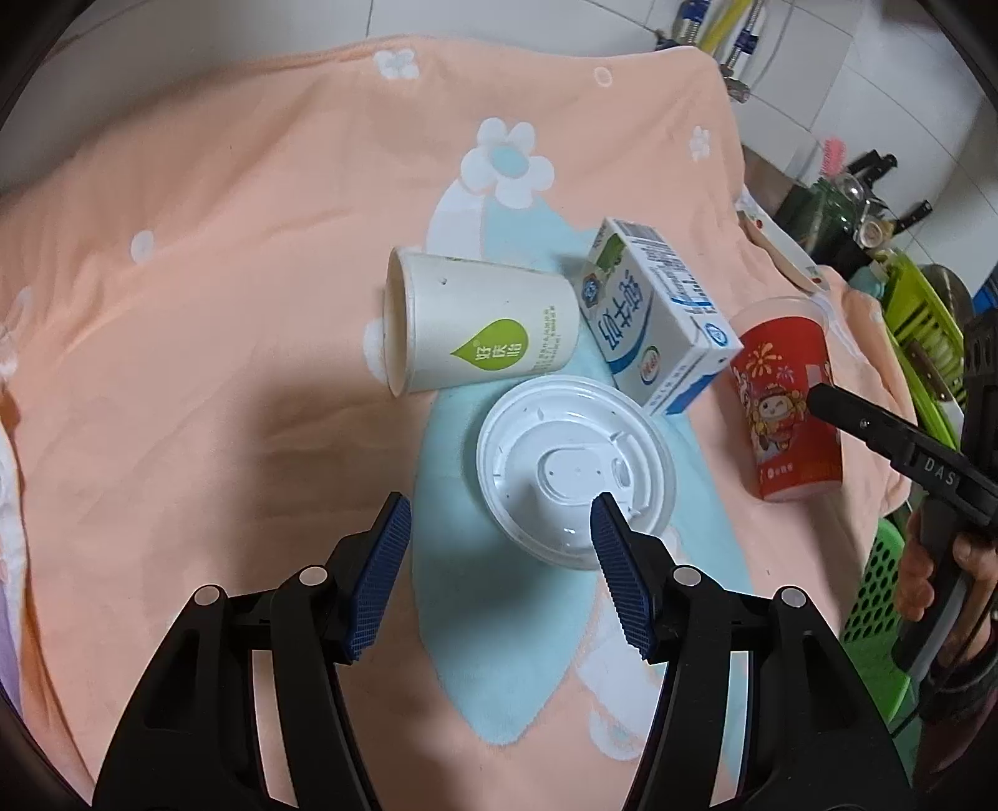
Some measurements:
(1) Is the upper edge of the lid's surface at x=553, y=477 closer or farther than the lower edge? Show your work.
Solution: Normal (right, down, forward): x=0.17, y=-0.54, z=-0.82
Result: Farther
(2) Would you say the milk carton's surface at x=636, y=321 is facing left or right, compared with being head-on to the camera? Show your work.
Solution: Normal (right, down, forward): x=-0.95, y=0.07, z=-0.30
Result: Left
